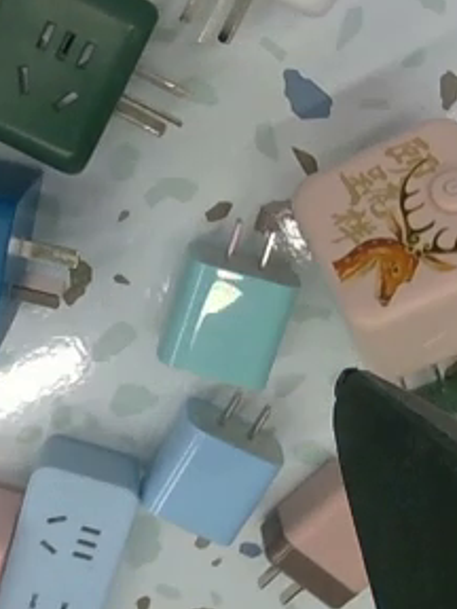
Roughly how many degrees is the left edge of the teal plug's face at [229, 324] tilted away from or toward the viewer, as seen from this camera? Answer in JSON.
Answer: {"direction": "toward", "degrees": 2}
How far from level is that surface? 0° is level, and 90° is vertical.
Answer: 1°.
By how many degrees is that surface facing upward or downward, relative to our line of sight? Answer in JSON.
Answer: {"direction": "down", "degrees": 20}
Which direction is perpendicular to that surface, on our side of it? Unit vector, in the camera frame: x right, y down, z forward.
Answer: (0.04, 0.33, -0.94)
